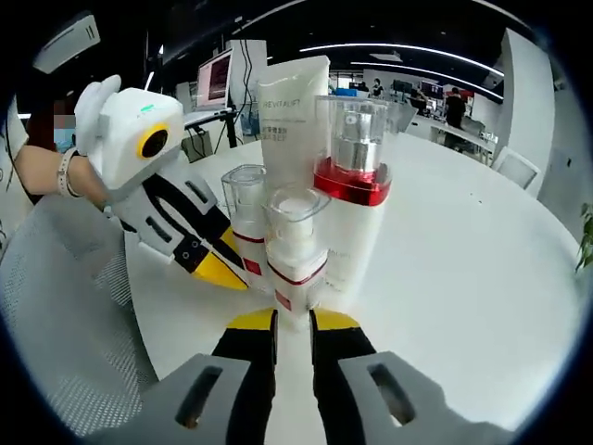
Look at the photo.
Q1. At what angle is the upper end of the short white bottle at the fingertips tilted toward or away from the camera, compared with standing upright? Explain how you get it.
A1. Ends: upper (293, 187); lower (298, 328)
Axis, lower to upper (right, down, forward): [-0.03, -0.87, -0.50]
Up: [-0.04, -0.79, -0.62]
Result: 8 deg away from the camera.

